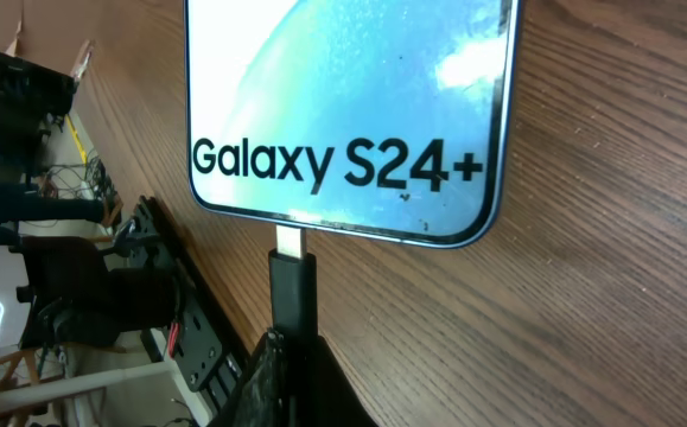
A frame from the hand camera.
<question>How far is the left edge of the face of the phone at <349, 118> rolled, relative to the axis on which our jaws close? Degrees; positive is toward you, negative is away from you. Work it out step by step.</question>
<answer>Normal (right, down, forward): (-0.46, 0.10, -0.88)
Line between the fingertips: (1.00, 0.01, 0.10)
Result: -33</answer>
